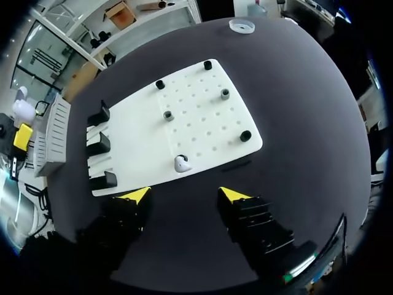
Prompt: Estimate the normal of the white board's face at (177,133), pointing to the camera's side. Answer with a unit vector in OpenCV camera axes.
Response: [-0.18, -0.18, -0.97]

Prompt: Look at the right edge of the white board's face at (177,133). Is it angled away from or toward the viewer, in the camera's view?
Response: Toward.

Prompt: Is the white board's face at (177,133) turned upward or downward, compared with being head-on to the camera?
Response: Up.

